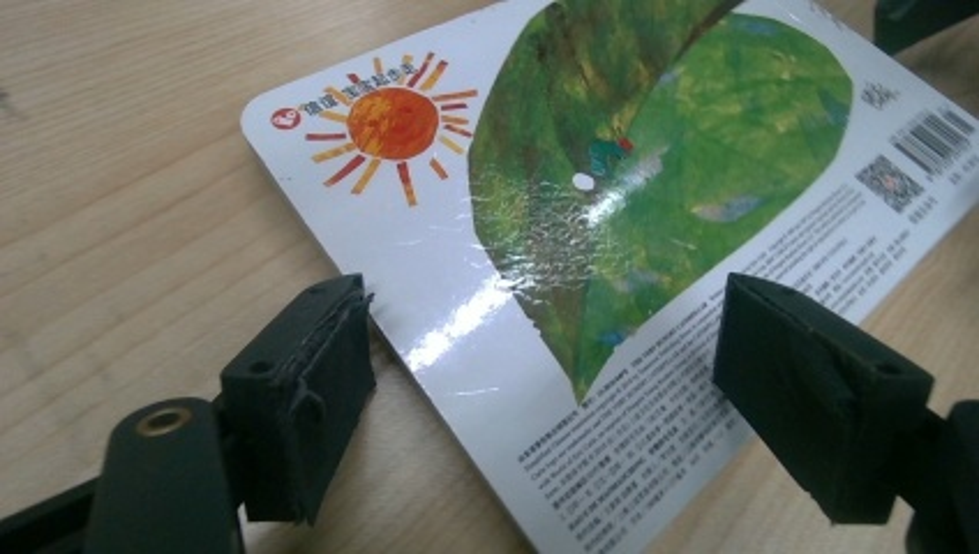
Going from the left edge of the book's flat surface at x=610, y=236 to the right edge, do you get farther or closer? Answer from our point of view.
Farther.

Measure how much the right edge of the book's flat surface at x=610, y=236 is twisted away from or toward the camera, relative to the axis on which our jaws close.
8° away.

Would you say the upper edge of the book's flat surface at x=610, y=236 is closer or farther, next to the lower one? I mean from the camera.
Farther.

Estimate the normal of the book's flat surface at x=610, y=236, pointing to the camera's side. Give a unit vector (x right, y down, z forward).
[0.14, -0.42, -0.90]

